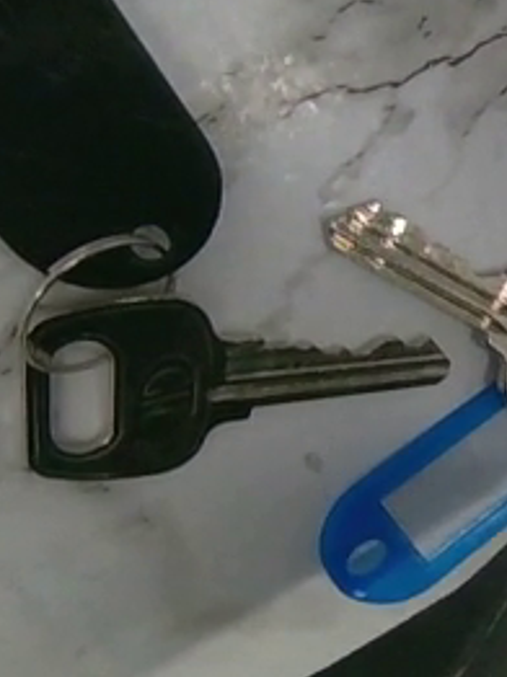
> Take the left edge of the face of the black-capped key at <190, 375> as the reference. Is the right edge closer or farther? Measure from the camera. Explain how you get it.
Normal (right, down, forward): (0.35, 0.43, -0.83)
Result: farther
